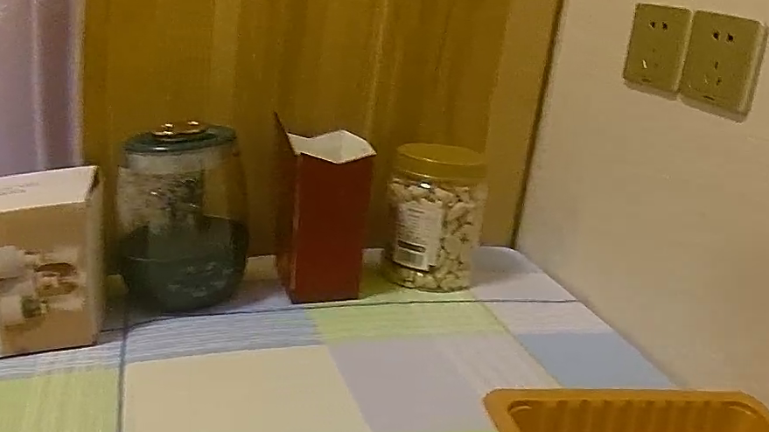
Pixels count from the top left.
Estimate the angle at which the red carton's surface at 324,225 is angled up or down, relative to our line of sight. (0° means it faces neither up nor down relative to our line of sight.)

19 degrees down

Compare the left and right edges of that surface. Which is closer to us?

the left edge

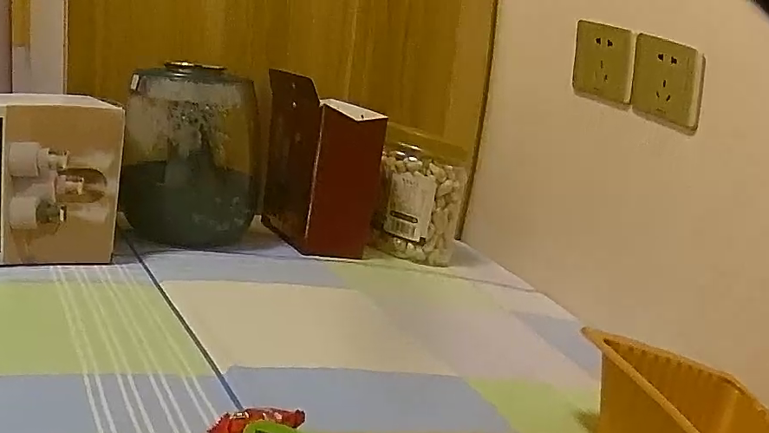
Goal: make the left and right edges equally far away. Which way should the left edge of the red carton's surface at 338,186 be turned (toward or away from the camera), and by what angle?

turn it 28 degrees away from the camera

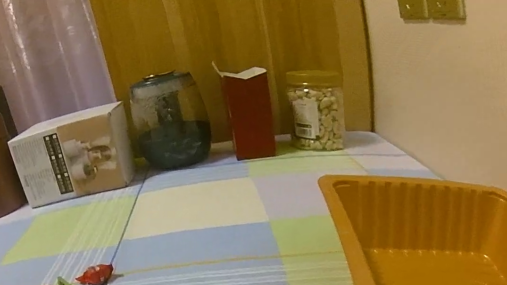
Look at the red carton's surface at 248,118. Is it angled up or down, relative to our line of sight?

down

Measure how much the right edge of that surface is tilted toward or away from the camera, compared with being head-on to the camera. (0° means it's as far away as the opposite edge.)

8 degrees away from the camera

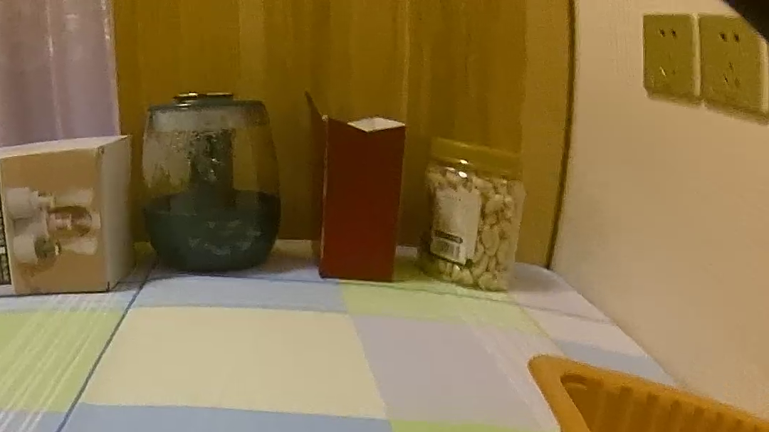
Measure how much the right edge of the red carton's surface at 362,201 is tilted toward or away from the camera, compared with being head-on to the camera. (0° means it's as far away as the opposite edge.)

9 degrees away from the camera

